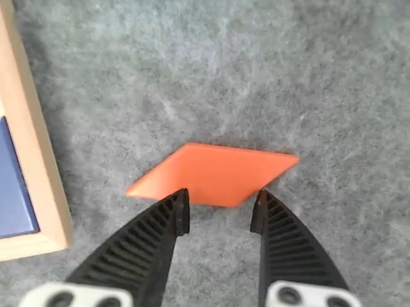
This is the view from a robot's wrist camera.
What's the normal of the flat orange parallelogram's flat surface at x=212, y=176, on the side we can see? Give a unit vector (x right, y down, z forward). [0.03, 0.21, -0.98]
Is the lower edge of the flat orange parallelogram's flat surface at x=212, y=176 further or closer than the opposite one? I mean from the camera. Further.
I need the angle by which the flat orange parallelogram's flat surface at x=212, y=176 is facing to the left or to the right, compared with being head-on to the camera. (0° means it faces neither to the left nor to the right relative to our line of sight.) Right by 3 deg.
